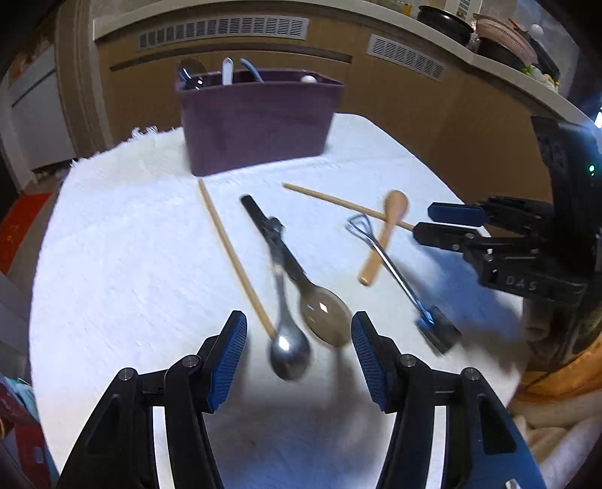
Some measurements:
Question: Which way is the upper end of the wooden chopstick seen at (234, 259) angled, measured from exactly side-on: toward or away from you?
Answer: Away from me.

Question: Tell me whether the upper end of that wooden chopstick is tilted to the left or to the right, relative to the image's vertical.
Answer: To the left.

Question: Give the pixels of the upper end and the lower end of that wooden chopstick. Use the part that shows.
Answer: (199, 178) and (274, 337)

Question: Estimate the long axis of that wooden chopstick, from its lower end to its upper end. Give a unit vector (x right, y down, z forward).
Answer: x=-0.50, y=-0.73, z=0.46

